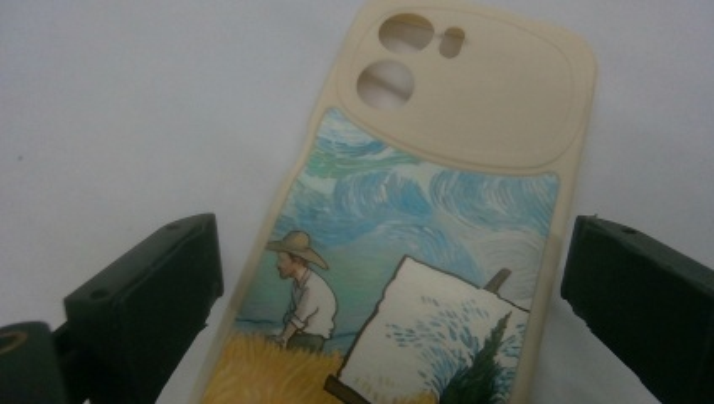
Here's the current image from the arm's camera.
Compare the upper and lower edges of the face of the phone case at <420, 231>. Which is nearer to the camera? the lower edge
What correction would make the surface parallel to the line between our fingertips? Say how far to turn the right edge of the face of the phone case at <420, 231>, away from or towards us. turn it 4° away from us
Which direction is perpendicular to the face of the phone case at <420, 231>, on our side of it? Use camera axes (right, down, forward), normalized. [-0.06, -0.32, -0.95]
